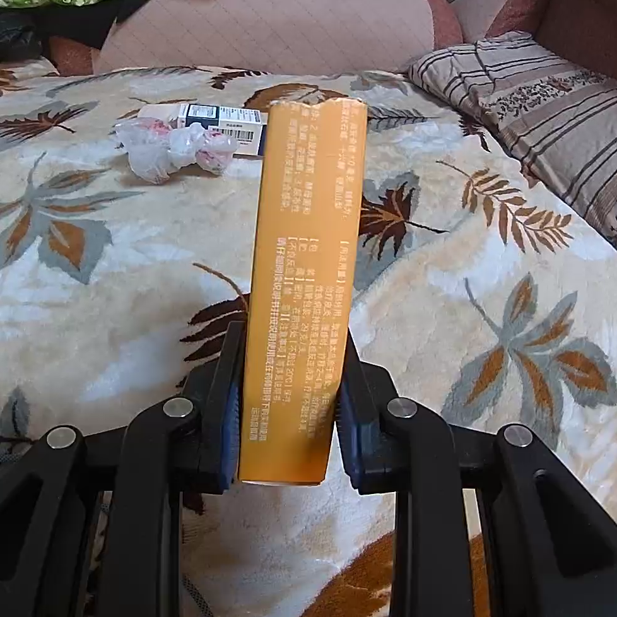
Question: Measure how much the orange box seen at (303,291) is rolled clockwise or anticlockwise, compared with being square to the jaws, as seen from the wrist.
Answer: clockwise by 5 degrees

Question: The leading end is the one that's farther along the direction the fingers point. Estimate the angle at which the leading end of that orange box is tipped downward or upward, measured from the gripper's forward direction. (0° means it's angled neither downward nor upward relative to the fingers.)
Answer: up by 74 degrees

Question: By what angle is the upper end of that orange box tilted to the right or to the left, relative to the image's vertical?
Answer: right by 5 degrees

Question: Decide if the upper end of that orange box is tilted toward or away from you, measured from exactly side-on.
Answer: toward

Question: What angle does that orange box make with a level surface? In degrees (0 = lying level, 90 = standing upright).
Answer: 49 degrees

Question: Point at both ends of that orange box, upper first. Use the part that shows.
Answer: (319,95) and (282,486)

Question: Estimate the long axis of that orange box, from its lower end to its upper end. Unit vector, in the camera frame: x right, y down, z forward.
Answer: x=0.09, y=-0.98, z=-0.17

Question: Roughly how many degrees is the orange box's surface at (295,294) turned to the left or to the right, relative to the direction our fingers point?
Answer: right by 2 degrees

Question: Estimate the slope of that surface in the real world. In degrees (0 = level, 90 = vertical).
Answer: 49 degrees

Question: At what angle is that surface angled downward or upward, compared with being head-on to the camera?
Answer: down by 8 degrees

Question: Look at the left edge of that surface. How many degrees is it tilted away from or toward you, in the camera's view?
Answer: toward by 3 degrees

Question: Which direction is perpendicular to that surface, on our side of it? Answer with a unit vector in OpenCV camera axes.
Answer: x=0.09, y=0.18, z=-0.98

